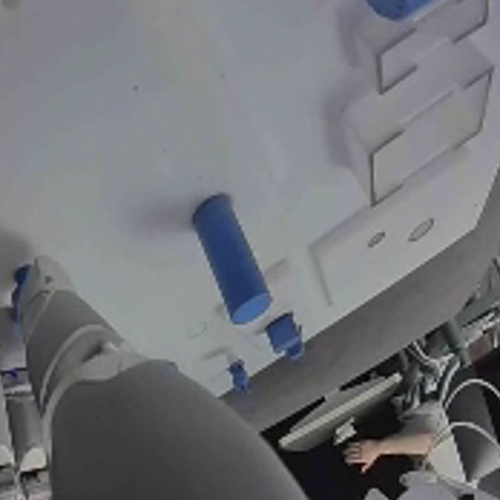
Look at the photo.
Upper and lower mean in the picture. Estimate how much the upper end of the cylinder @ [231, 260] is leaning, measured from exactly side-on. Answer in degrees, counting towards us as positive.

-30

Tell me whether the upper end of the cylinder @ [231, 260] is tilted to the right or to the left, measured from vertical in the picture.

to the left

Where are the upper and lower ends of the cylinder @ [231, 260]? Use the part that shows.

[206, 202] and [255, 319]

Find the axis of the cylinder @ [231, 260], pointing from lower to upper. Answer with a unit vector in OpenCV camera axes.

(-0.42, -0.77, 0.48)

